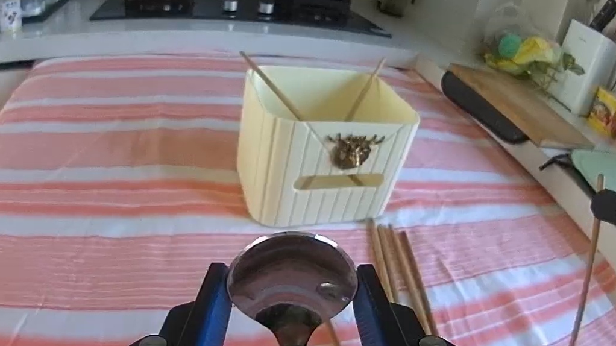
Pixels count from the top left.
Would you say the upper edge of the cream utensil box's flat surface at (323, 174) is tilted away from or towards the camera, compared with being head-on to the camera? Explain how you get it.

Normal (right, down, forward): x=0.29, y=0.61, z=-0.74
Result: Towards the camera.

